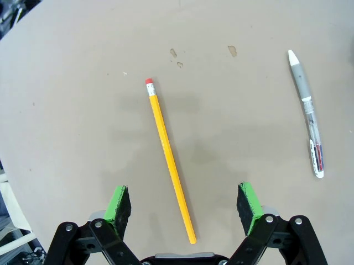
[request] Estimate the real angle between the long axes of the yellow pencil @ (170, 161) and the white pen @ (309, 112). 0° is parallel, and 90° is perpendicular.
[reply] 4 degrees
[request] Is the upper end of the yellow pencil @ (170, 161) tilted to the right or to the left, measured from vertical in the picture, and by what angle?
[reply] 15 degrees to the left
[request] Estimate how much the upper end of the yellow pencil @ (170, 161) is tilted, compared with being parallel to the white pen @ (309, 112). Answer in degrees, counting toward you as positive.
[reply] 0
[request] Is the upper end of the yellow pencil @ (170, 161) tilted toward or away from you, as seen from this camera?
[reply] toward me
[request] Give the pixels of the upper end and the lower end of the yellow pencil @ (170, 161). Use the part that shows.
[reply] (148, 78) and (194, 243)
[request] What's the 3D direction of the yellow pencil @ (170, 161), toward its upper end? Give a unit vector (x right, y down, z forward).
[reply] (-0.25, -0.96, -0.09)
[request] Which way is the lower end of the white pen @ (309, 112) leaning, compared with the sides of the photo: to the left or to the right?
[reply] to the right
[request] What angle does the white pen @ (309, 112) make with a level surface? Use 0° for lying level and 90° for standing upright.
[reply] 1 degree
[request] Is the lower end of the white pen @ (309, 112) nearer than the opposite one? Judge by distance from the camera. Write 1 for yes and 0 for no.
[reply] 0
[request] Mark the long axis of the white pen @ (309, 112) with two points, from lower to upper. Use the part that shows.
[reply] (319, 178) and (290, 49)
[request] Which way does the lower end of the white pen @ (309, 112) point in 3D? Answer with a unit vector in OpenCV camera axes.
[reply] (0.32, 0.94, 0.10)
